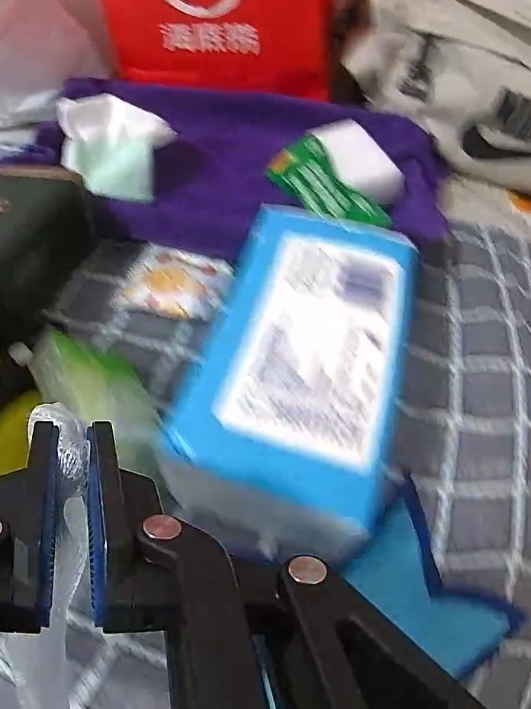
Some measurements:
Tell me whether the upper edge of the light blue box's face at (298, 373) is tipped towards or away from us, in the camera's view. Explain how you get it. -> Normal (right, down, forward): [0.06, -0.58, -0.82]
Result: Away from us
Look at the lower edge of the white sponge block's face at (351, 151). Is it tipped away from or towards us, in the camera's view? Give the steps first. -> Normal (right, down, forward): [-0.08, -0.52, -0.85]
Result: Towards us
